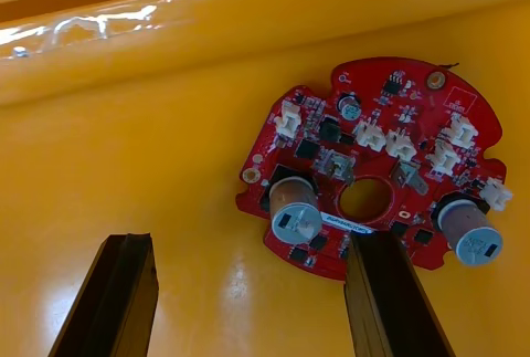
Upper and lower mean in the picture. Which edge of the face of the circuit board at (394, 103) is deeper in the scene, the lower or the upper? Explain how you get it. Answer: Normal (right, down, forward): x=0.06, y=0.58, z=-0.81
Result: lower
